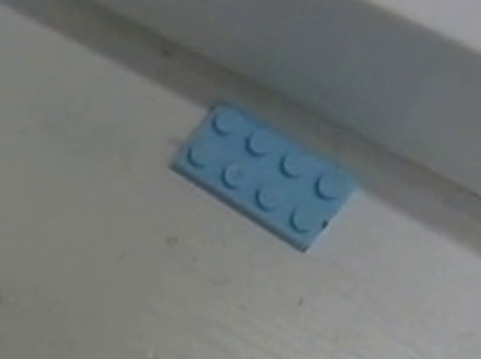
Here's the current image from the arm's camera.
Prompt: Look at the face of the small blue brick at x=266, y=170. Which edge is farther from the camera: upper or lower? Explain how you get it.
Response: Normal (right, down, forward): (0.11, -0.35, -0.93)
Result: the upper edge

